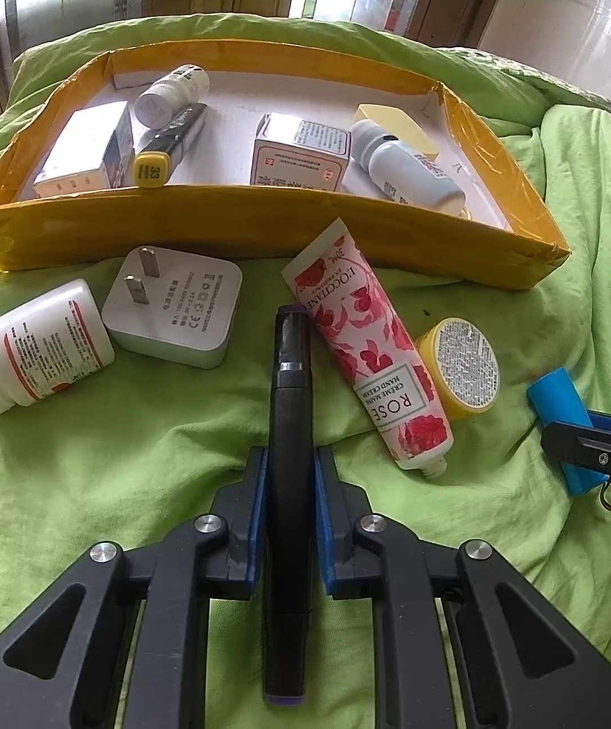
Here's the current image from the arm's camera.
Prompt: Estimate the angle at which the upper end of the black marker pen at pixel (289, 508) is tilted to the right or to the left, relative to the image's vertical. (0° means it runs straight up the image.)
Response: right by 2 deg

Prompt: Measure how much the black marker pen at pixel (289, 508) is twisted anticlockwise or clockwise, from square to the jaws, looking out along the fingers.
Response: clockwise by 2 deg

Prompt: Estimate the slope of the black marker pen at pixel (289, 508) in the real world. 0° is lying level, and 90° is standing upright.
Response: 5 deg

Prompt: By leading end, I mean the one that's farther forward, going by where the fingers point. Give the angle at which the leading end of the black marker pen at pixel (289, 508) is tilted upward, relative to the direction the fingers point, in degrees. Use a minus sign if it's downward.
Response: 52

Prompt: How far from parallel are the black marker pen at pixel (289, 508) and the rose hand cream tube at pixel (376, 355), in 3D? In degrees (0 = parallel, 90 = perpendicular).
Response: 30 deg

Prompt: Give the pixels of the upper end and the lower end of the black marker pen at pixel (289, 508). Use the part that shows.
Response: (295, 304) and (283, 705)

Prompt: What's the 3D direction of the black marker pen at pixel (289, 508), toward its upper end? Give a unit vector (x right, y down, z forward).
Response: [0.01, -0.92, 0.40]

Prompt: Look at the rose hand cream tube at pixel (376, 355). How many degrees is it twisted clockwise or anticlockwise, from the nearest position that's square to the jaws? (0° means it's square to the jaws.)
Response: anticlockwise by 30 deg

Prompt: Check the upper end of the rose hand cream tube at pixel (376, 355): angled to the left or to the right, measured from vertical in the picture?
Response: left

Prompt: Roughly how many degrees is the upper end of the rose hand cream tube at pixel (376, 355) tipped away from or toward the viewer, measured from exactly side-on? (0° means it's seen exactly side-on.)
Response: away by 7 deg

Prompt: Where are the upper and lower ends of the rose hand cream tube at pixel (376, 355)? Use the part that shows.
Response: (305, 236) and (439, 478)

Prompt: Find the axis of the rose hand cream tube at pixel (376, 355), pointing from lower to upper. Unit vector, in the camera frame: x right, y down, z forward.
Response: [-0.46, -0.87, 0.18]

